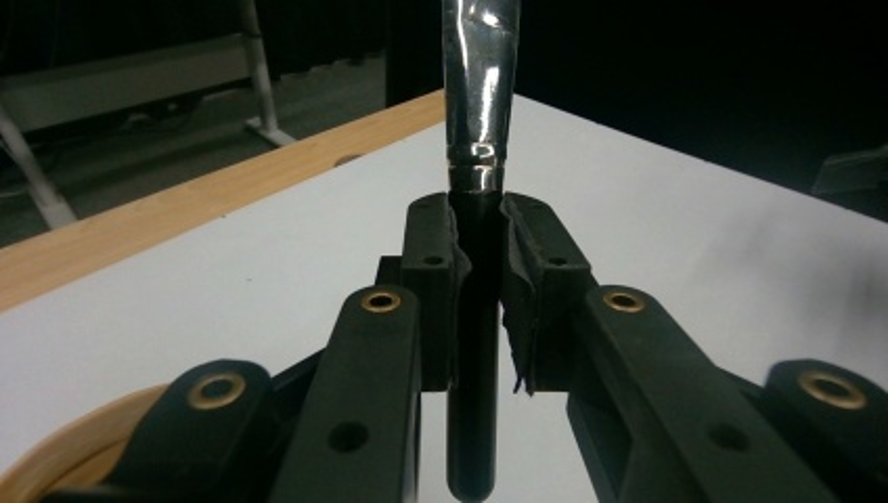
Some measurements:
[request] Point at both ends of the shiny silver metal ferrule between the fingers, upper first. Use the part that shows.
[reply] column 485, row 0 and column 474, row 192
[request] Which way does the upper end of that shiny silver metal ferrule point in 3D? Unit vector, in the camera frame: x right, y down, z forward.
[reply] (0.05, -0.98, -0.20)
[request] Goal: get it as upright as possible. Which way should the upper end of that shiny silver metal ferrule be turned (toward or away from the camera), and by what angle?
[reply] Turn it toward the camera by 28 degrees.
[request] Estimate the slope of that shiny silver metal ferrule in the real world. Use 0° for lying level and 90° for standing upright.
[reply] 62 degrees.
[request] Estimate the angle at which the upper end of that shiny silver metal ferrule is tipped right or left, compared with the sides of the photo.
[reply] Right by 3 degrees.
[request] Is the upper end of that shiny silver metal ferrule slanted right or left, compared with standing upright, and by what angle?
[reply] Left by 4 degrees.
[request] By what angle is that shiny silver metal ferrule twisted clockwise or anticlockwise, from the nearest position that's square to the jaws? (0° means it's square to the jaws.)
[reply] Clockwise by 3 degrees.
